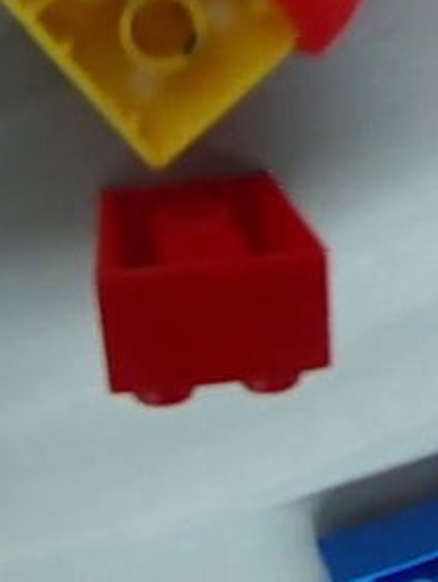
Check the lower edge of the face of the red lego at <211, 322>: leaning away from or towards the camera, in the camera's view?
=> Away.
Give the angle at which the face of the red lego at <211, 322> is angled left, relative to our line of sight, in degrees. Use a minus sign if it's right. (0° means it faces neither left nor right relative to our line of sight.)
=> -8
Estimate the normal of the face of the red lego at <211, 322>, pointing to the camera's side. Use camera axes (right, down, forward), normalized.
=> [0.13, 0.38, -0.91]
